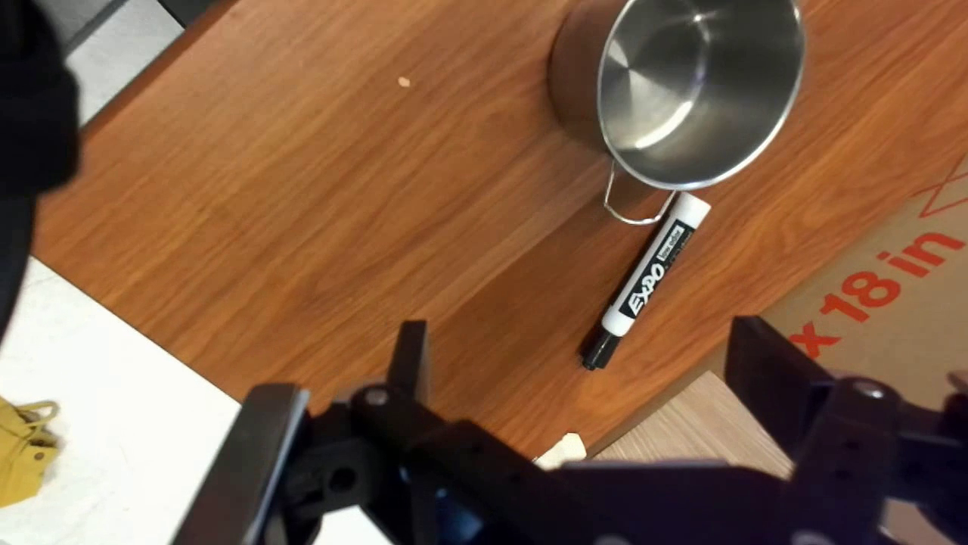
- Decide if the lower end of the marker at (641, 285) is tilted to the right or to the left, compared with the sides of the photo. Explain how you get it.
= Ends: lower (587, 369); upper (697, 197)
Result: Left
